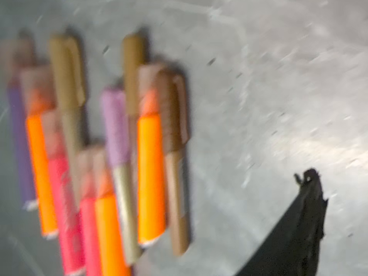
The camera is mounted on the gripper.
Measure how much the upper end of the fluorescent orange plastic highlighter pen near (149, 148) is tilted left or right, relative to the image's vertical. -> 2 degrees left
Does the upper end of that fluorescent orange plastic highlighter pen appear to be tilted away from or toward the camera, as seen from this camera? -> toward
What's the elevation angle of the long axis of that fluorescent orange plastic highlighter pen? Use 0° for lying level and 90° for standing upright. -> 0 degrees
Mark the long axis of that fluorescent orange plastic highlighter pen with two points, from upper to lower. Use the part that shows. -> (146, 64) and (153, 243)
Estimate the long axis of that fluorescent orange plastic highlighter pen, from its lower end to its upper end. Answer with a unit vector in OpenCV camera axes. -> [-0.11, -0.93, -0.35]
